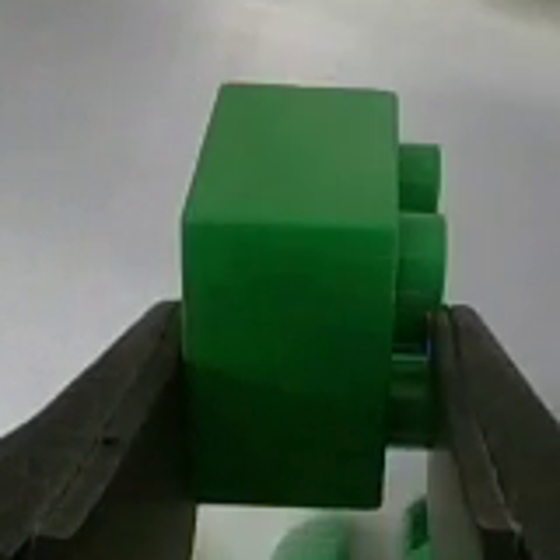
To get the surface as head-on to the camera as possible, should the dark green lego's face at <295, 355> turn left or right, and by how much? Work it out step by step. Normal (right, down, forward): [-0.04, 0.53, -0.85]
Result: Turn it right by 2°.
